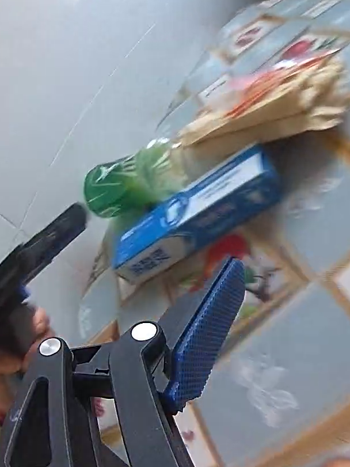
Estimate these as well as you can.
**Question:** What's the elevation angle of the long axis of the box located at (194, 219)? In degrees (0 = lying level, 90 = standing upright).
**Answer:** 1°

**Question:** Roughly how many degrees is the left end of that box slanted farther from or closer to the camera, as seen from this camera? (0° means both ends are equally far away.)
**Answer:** 34° farther

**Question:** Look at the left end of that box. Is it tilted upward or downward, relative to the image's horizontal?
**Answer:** down

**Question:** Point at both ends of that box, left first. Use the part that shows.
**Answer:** (115, 272) and (275, 166)

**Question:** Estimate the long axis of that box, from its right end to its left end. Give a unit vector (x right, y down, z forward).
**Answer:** x=-0.69, y=0.45, z=0.57

